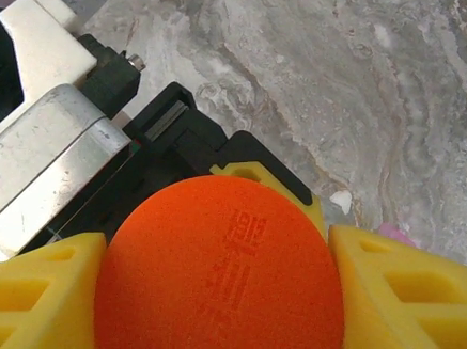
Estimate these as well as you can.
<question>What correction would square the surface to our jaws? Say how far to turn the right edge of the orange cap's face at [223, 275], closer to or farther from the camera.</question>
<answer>0 degrees</answer>
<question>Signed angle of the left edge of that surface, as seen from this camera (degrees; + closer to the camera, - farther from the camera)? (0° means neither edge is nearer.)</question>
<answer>0</answer>
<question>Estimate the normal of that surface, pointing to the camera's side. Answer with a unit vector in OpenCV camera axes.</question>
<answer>x=0.03, y=-0.32, z=-0.95</answer>
